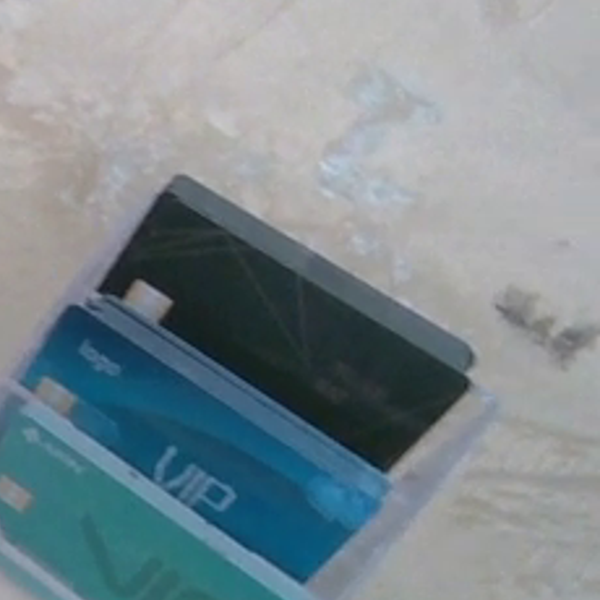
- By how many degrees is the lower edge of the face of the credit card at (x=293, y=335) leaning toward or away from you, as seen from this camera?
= away by 12°
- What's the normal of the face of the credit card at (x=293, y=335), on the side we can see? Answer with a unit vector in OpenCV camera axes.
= [-0.14, 0.18, -0.97]
